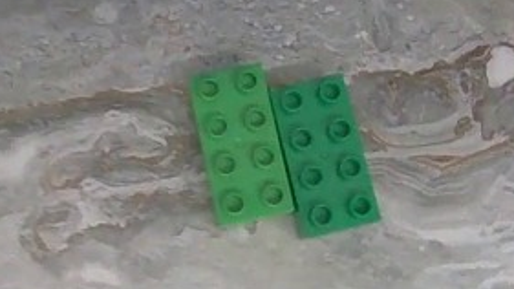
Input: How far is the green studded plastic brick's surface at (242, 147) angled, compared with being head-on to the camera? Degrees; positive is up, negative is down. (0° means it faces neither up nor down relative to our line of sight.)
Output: 8
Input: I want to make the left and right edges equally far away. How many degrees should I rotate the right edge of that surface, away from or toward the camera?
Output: Turn it 3° toward the camera
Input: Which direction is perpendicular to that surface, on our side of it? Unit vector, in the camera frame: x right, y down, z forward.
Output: [0.08, -0.14, -0.99]
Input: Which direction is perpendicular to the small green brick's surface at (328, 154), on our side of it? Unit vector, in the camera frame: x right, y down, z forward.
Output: [0.09, -0.17, -0.98]
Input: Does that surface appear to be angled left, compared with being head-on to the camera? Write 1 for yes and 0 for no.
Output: 0
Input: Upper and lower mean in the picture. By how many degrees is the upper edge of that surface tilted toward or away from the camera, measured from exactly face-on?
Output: 9° away from the camera
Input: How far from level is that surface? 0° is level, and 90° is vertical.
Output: 1°
